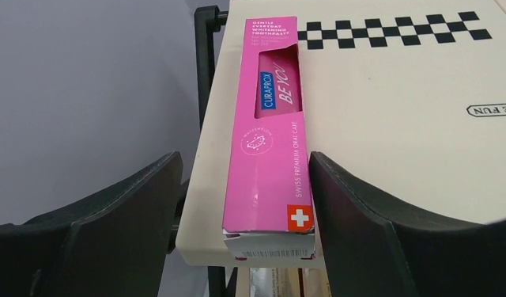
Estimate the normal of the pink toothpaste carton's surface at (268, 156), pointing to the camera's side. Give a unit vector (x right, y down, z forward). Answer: [-0.11, -0.61, -0.79]
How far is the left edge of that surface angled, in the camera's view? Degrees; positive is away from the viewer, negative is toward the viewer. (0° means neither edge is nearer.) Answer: 5
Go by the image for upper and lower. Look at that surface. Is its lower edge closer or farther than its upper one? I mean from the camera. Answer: Closer.
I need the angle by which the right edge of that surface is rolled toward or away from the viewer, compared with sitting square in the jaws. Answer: 6° toward the viewer.
